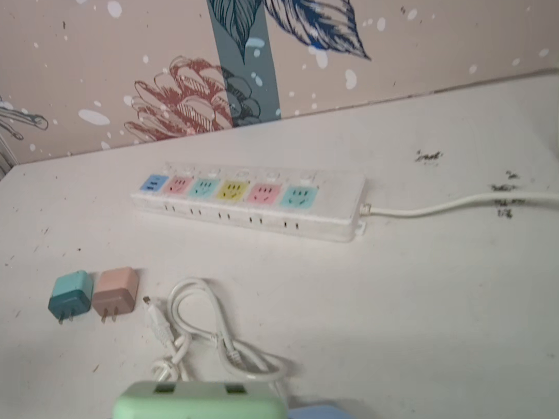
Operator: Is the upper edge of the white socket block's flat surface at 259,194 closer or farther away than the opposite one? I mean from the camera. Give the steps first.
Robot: Normal (right, down, forward): (-0.15, -0.74, -0.65)
Result: farther away
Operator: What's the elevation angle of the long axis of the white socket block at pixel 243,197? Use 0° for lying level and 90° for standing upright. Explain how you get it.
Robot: Ends: right 362,210; left 132,185
Axis, left to right (right, down, forward): (0.93, 0.12, -0.34)
Up: (-0.14, -0.75, -0.65)
Result: 0°
